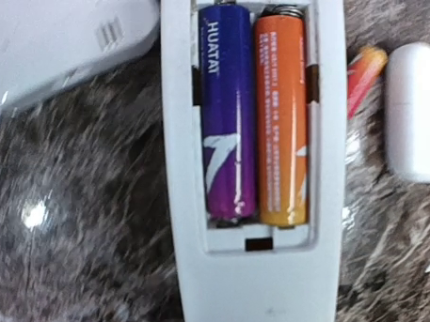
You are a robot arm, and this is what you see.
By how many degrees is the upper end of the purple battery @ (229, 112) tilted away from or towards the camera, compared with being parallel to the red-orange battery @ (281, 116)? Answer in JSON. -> {"direction": "towards", "degrees": 1}
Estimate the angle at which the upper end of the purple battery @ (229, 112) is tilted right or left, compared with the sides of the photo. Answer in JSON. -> {"direction": "left", "degrees": 1}
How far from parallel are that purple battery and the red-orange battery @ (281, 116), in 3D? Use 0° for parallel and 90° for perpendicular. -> 1°
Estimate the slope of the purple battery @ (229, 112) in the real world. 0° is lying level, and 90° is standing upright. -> 4°
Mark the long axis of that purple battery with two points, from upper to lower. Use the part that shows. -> (228, 4) and (231, 221)
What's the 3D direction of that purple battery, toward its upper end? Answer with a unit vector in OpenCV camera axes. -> (-0.03, -0.99, -0.10)
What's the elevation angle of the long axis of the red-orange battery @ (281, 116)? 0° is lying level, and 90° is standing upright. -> 3°
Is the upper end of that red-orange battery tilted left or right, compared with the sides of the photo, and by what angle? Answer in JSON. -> {"direction": "none", "degrees": 0}
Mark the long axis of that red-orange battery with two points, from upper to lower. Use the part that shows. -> (280, 6) and (280, 226)
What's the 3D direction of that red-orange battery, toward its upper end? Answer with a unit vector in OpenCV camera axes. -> (-0.03, -1.00, -0.09)
